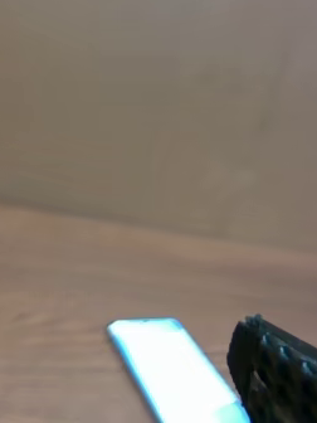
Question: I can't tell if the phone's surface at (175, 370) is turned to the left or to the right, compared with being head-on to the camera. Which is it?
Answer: right

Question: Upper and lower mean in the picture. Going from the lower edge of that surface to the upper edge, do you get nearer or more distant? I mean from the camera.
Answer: more distant

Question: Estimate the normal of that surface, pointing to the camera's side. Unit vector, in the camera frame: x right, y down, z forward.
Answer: (0.26, -0.89, -0.38)

